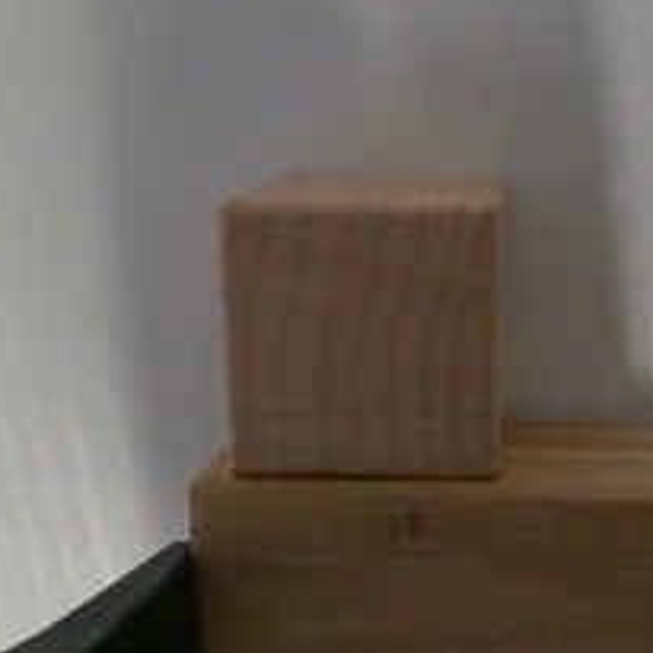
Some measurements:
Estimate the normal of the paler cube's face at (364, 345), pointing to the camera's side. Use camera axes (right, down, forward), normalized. (-0.15, 0.17, -0.97)
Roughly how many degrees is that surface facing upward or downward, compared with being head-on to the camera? 11° downward
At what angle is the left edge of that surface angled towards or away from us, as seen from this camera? 7° away from us
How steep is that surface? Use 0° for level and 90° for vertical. 3°
